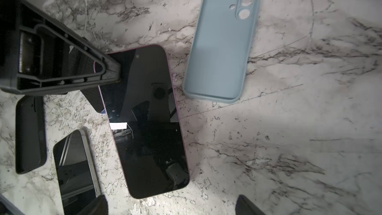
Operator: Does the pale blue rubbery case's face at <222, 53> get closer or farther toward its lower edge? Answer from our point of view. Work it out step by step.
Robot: Normal (right, down, forward): (-0.21, -0.27, -0.94)
Result: closer
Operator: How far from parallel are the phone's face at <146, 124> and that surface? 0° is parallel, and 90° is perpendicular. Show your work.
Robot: Normal (right, down, forward): (0.16, 0.05, -0.99)
Other normal: (-0.21, -0.27, -0.94)
Result: 28 degrees
